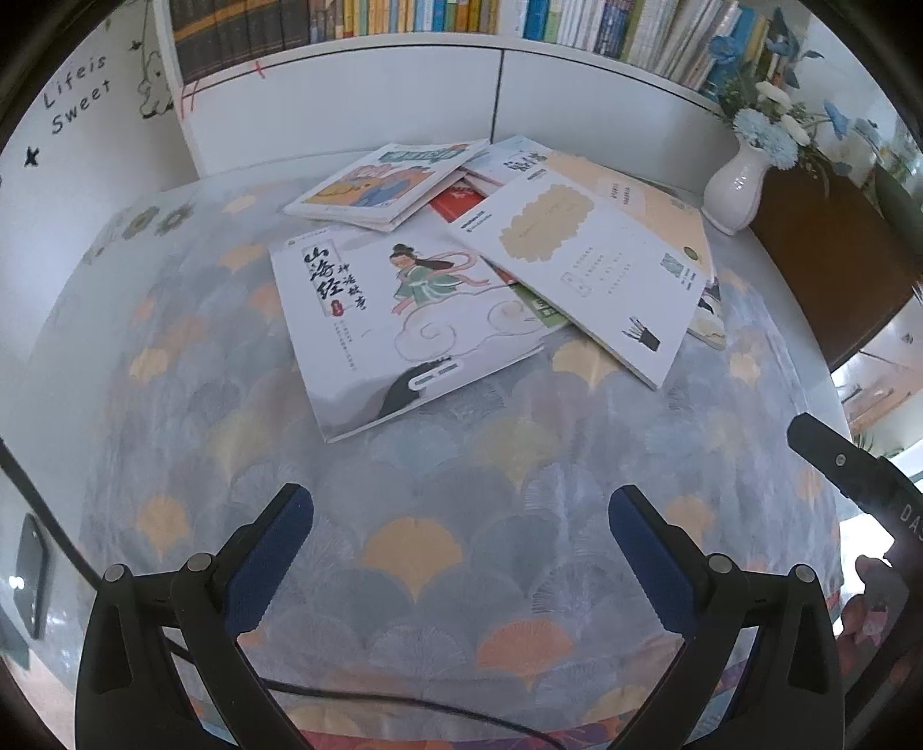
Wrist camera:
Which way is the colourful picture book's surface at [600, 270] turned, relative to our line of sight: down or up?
up

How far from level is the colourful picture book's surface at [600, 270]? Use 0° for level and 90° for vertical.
8°

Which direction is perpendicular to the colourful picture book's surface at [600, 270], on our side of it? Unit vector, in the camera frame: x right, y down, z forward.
x=0.04, y=-0.38, z=-0.92

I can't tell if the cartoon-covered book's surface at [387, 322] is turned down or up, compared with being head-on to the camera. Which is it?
up

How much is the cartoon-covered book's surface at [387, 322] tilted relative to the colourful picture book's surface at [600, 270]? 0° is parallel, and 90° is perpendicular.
7°

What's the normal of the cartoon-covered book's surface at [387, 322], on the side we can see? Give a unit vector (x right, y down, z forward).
x=0.05, y=-0.50, z=-0.87

